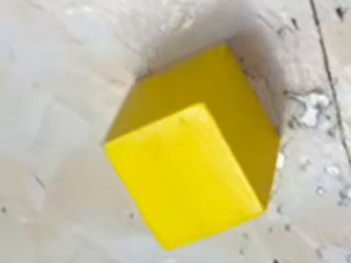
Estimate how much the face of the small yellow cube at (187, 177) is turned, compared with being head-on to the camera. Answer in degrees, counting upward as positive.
-30
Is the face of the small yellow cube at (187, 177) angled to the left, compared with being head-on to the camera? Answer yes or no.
Yes
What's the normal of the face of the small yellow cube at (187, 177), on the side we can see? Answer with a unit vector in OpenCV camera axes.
x=-0.23, y=0.45, z=-0.86
